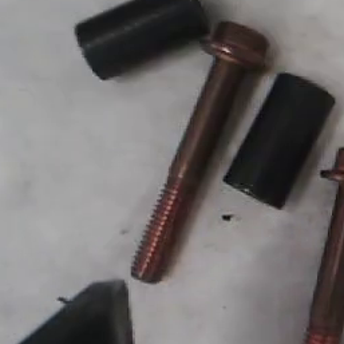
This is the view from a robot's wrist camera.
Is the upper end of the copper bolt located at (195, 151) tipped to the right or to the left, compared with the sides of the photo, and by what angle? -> right by 22 degrees
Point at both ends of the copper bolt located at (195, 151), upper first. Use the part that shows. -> (245, 26) and (142, 281)
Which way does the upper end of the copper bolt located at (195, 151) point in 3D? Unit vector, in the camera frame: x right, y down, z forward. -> (0.37, -0.93, -0.02)
